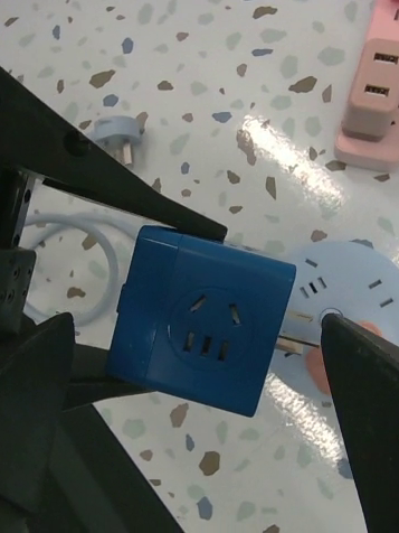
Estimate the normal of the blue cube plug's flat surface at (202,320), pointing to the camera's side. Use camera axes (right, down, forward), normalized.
x=-0.06, y=0.10, z=-0.99
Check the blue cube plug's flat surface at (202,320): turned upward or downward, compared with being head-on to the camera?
downward
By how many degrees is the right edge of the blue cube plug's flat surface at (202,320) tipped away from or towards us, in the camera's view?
3 deg towards us
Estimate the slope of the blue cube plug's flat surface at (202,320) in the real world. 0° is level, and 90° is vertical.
22 deg
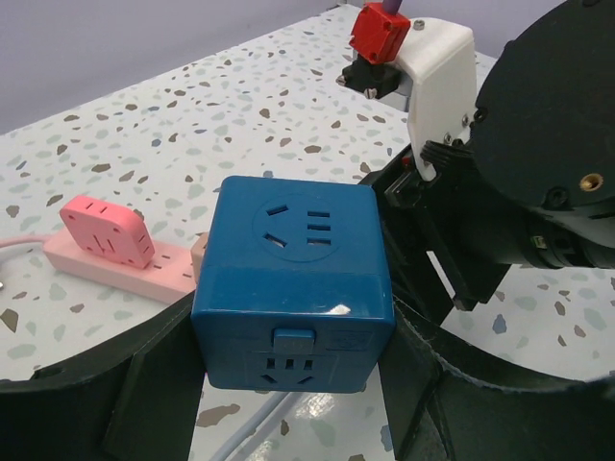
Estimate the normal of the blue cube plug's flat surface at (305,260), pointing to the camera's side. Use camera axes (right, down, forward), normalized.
x=0.07, y=-0.66, z=-0.75
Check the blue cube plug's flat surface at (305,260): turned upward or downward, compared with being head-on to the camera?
upward
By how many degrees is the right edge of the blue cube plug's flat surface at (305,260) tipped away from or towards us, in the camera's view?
4 deg away from us
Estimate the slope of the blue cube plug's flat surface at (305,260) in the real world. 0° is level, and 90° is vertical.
4 deg
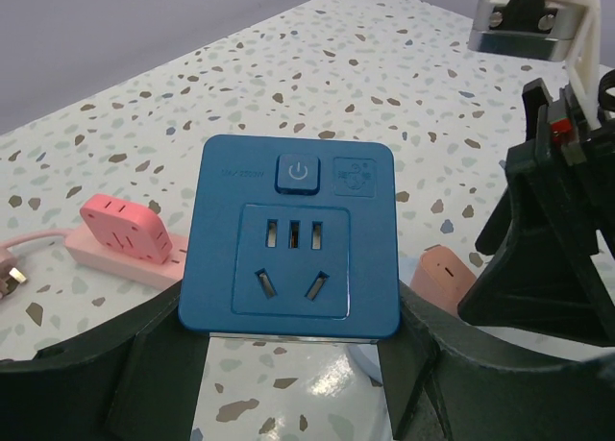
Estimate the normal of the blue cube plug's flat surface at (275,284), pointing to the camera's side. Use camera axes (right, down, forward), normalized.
x=0.02, y=-0.34, z=-0.94
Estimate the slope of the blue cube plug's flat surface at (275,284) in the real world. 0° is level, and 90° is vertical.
18 deg
